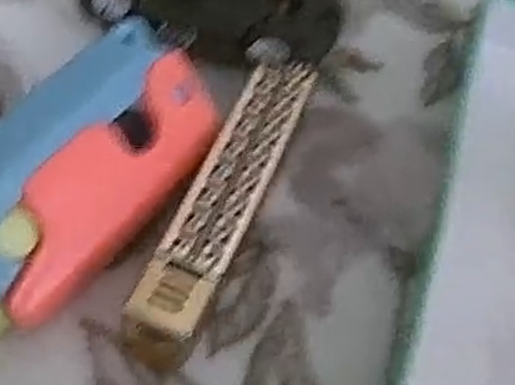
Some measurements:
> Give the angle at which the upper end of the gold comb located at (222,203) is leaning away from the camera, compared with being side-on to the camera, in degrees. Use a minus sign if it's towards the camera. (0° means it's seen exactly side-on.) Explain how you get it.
Ends: upper (298,57); lower (141,348)
Axis, lower to upper (right, down, forward): x=0.39, y=-0.74, z=0.54
Result: 32
